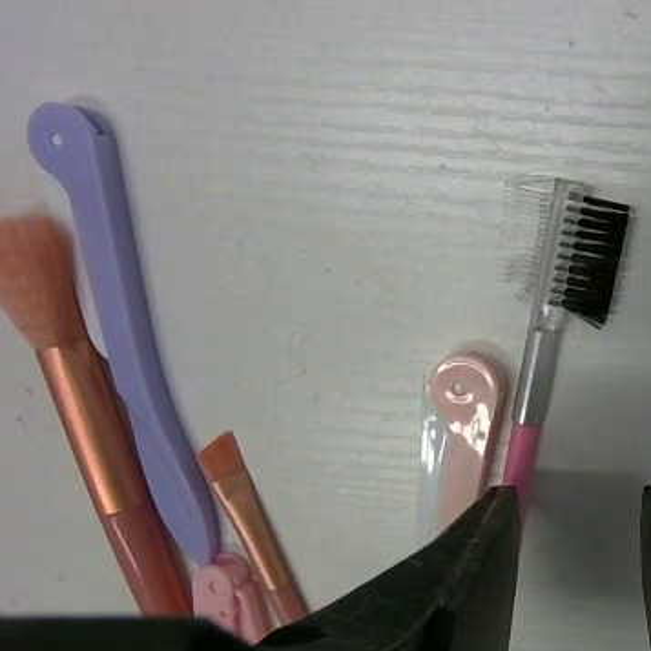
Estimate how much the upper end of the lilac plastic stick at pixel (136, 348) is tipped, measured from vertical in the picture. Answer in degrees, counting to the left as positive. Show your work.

Ends: upper (64, 104); lower (200, 566)
Result: 16

